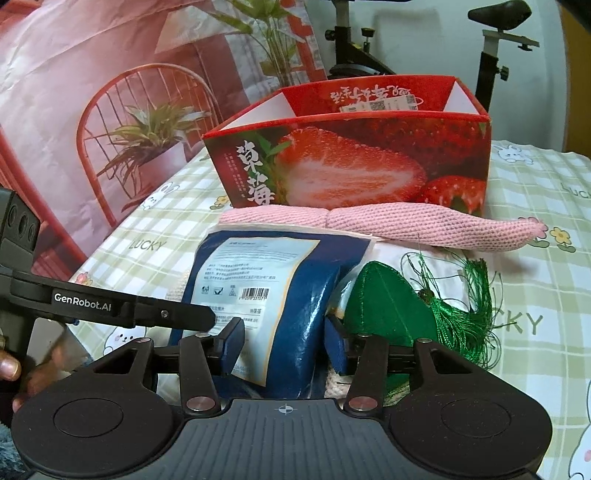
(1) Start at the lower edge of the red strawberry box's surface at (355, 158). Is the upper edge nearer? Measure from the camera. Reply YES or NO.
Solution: YES
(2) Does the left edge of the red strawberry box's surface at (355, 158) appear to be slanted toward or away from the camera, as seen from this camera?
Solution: Away.
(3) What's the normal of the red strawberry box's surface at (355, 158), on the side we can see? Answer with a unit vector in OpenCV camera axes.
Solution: (-0.40, 0.66, -0.64)
